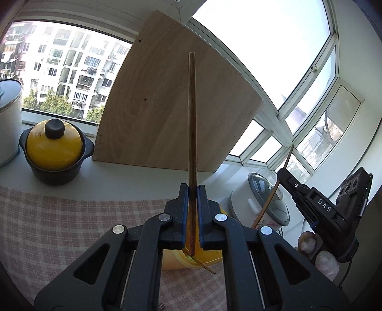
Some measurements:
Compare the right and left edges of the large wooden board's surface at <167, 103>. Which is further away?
Right

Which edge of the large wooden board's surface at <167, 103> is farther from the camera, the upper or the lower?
Lower

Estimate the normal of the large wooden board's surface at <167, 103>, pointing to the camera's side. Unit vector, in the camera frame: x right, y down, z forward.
(0.48, 0.62, -0.62)

